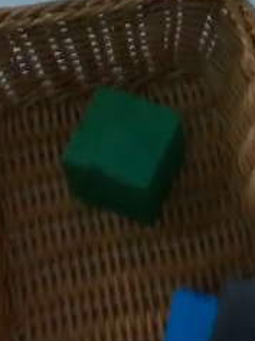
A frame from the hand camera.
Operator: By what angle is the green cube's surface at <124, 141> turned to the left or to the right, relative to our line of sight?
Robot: Left by 5°
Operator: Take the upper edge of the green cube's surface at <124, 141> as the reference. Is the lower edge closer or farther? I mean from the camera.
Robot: Closer
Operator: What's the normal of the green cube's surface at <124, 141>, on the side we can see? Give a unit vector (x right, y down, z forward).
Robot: (-0.07, -0.44, -0.90)
